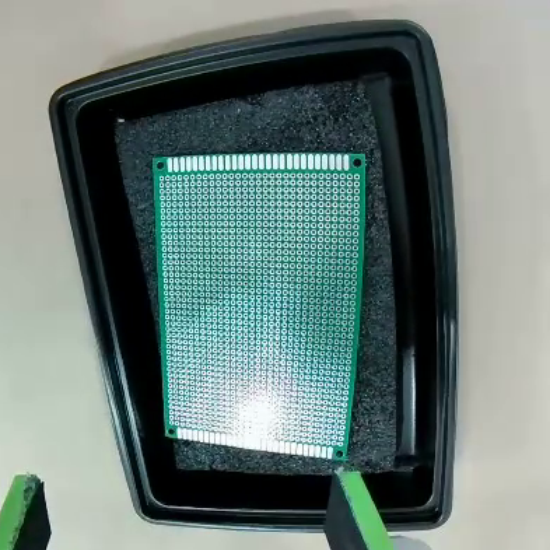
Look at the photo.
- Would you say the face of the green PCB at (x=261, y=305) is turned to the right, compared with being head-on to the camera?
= no
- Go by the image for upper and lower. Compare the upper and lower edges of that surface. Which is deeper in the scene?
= the lower edge
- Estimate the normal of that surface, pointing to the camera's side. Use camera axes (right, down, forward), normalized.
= [-0.13, 0.18, -0.97]
